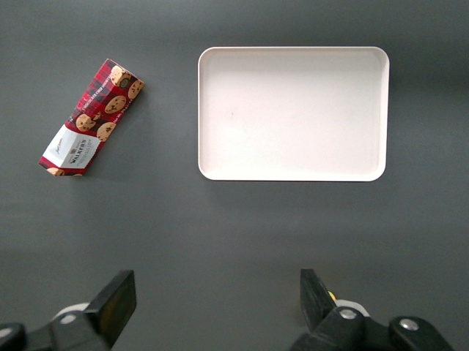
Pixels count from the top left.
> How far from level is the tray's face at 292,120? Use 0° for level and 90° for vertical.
1°
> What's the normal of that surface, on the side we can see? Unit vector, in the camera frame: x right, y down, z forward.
(-0.05, 0.02, -1.00)
